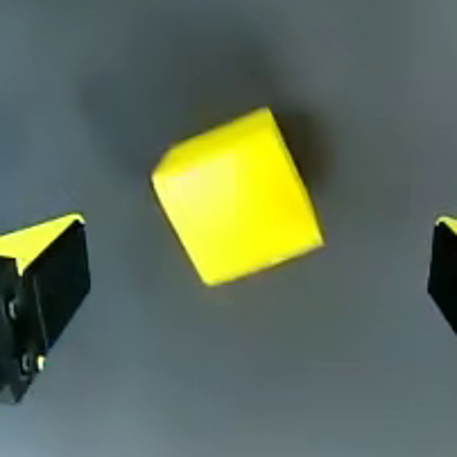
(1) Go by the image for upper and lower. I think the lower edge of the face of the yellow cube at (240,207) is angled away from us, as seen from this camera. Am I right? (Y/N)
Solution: Y
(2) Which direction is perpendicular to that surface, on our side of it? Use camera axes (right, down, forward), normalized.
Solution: [-0.06, 0.39, -0.92]
